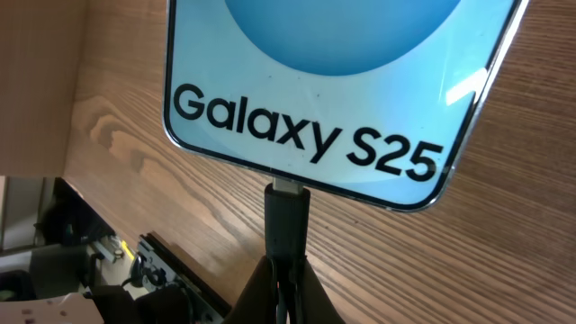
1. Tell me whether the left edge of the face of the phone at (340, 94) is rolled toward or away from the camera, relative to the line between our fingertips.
away from the camera
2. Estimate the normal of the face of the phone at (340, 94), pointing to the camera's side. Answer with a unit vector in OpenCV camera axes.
(-0.23, 0.24, -0.94)
